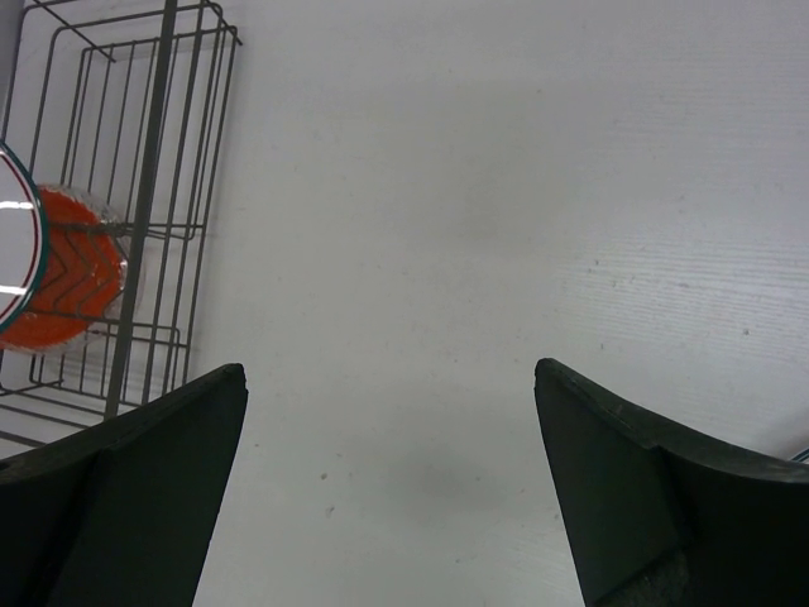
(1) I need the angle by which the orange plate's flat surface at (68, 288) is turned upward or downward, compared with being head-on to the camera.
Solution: Down by 4 deg.
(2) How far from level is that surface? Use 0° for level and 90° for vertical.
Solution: 55 deg.
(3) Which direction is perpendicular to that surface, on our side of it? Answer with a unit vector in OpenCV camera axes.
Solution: [0.55, 0.10, -0.83]
